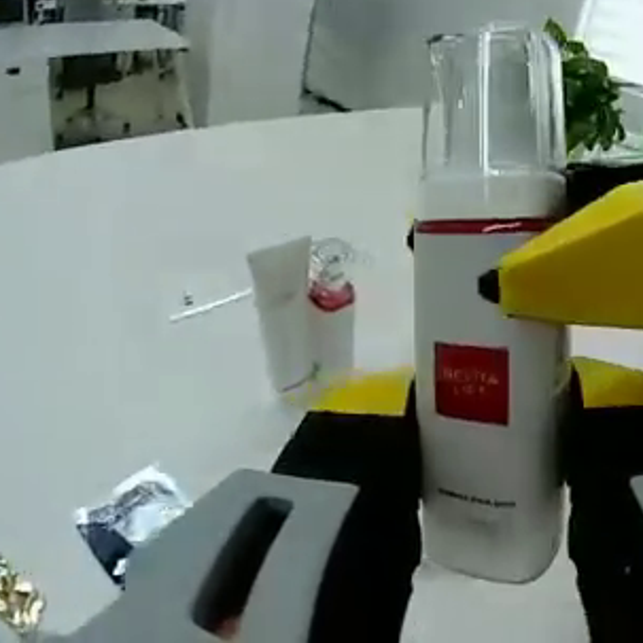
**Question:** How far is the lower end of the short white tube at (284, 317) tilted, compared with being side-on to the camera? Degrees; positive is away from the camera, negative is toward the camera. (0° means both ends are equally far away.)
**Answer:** 38

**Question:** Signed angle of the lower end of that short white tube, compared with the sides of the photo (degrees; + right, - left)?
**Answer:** 7

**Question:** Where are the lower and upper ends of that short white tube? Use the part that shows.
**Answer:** (296, 397) and (276, 237)

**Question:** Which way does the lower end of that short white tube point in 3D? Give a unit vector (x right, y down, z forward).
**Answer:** (0.04, 0.80, 0.60)

